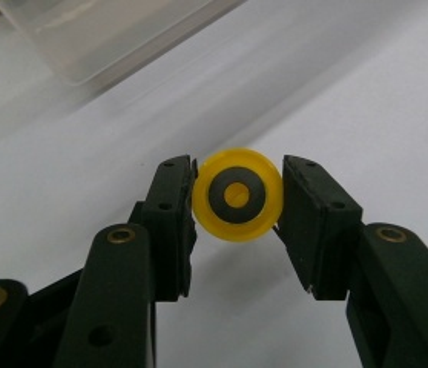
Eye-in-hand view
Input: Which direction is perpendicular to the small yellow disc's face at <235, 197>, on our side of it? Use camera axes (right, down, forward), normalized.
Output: x=-0.10, y=0.07, z=-0.99
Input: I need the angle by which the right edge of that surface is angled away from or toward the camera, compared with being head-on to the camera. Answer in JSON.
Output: {"direction": "toward", "degrees": 2}
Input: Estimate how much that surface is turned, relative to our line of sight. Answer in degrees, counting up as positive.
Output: -6
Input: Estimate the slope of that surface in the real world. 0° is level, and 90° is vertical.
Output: 22°
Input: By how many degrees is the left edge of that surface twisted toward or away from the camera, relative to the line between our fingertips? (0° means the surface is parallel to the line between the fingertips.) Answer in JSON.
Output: {"direction": "away", "degrees": 6}
